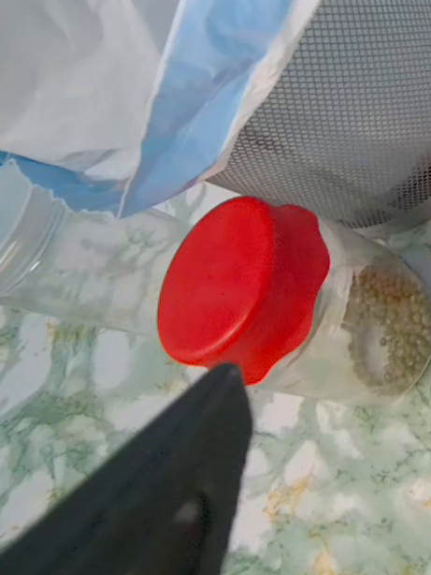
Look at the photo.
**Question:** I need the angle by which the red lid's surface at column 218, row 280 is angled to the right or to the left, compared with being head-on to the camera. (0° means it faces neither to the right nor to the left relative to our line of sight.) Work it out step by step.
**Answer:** Normal (right, down, forward): (-0.71, -0.30, -0.64)
Result: 48° to the left

